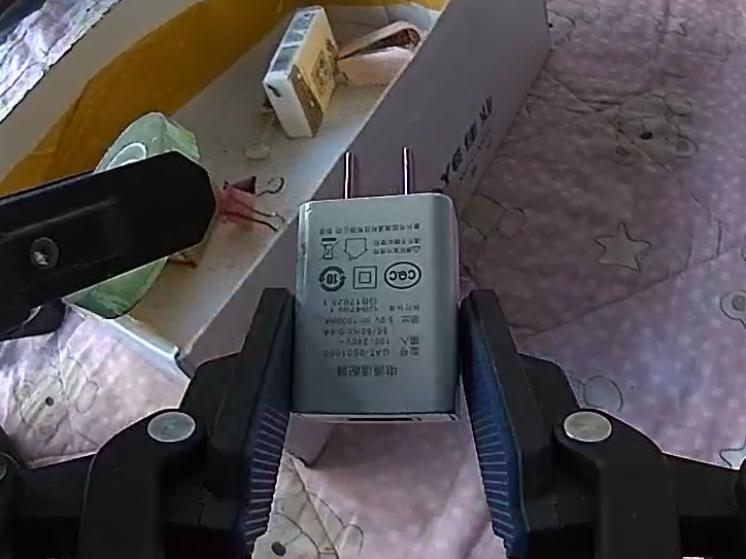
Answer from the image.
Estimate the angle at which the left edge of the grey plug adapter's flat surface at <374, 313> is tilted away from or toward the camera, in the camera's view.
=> 13 deg away from the camera
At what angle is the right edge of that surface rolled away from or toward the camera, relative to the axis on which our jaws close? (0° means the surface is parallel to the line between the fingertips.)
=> 13 deg toward the camera
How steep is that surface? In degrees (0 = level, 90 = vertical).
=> 16 deg
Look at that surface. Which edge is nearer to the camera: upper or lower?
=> The lower edge
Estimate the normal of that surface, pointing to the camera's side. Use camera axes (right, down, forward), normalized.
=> [-0.23, -0.25, -0.94]
